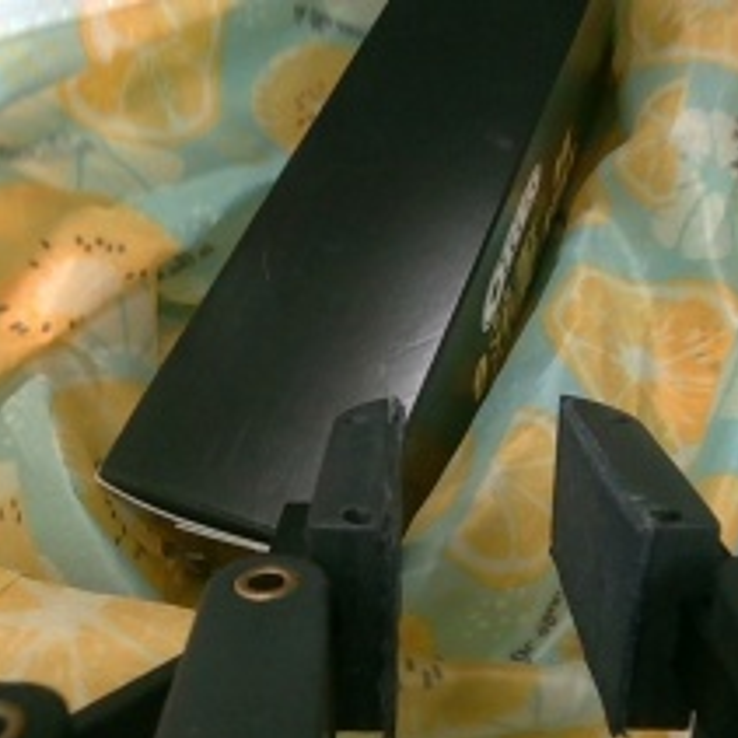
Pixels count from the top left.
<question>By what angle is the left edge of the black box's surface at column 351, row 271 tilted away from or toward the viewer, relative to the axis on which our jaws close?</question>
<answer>away by 5°</answer>
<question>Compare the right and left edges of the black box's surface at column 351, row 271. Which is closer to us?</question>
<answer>right</answer>
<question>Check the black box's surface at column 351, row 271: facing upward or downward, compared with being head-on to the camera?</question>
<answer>up</answer>
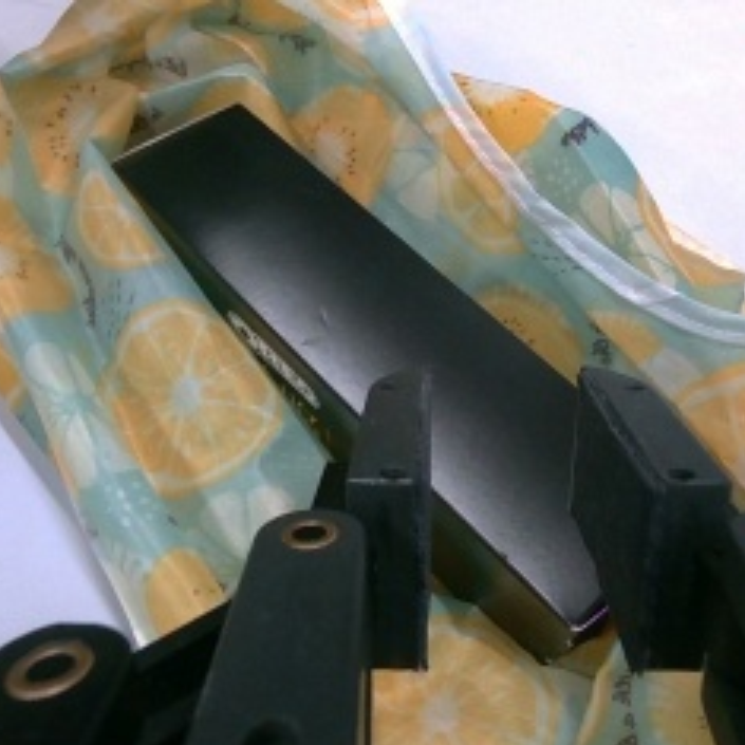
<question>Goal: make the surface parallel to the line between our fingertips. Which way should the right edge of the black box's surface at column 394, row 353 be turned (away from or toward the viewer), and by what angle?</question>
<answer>turn it toward the viewer by 4°</answer>
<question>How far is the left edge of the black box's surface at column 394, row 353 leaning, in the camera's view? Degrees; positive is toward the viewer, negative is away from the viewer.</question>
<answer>2</answer>
